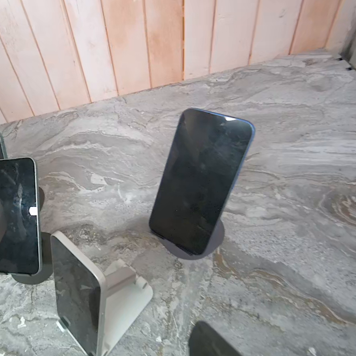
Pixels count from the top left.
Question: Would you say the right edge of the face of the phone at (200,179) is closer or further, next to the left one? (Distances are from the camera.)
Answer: Closer

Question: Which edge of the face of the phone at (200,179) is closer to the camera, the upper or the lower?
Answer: The upper edge

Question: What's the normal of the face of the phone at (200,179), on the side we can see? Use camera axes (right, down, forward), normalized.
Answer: (-0.35, 0.17, -0.92)

